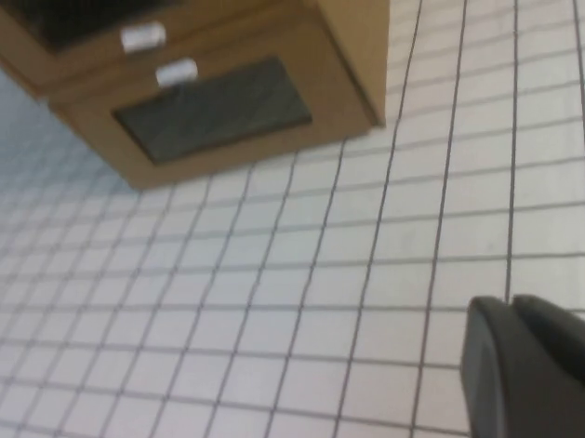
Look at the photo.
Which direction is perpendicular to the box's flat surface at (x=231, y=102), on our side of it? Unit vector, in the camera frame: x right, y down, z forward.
(-0.15, 0.81, -0.57)

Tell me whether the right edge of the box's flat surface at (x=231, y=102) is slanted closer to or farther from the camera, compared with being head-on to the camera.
Closer

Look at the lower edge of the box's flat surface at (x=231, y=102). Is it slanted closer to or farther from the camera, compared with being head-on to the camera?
Farther

